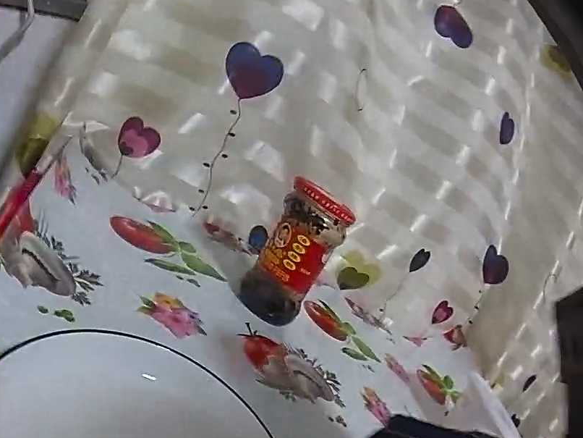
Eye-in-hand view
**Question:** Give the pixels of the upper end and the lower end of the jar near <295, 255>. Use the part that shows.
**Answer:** <329, 193> and <258, 317>

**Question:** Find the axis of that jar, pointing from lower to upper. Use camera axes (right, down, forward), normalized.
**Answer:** (0.51, -0.85, -0.16)

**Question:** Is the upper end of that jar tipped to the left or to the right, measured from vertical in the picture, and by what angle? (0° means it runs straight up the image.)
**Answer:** right by 30 degrees

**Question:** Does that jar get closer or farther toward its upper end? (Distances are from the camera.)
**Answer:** closer

